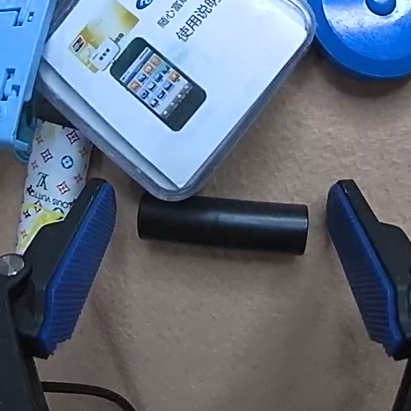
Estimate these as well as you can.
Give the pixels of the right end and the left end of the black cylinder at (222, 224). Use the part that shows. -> (307, 227) and (137, 217)
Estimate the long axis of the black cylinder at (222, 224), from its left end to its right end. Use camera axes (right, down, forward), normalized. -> [0.99, 0.06, -0.14]
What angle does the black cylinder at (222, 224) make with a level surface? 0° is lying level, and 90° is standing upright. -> 0°
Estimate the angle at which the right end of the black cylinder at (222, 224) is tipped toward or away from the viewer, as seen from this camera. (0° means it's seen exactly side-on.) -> toward the viewer by 6°
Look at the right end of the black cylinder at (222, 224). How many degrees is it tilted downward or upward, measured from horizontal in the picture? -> downward by 3°
